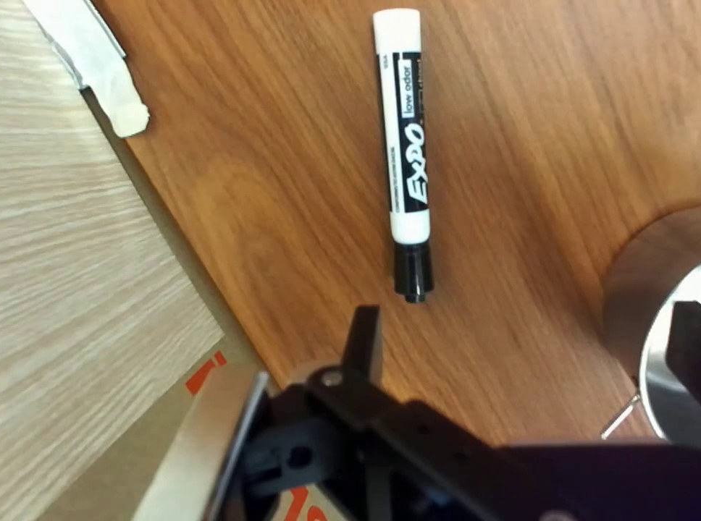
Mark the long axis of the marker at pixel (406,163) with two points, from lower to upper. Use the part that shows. (416,302) and (395,8)
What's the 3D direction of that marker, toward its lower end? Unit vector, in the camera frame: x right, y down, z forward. [0.10, 0.95, 0.31]
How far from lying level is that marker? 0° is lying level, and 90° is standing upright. 3°
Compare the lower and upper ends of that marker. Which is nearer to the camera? The upper end
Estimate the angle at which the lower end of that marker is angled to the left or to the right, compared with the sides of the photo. To the right by 4°
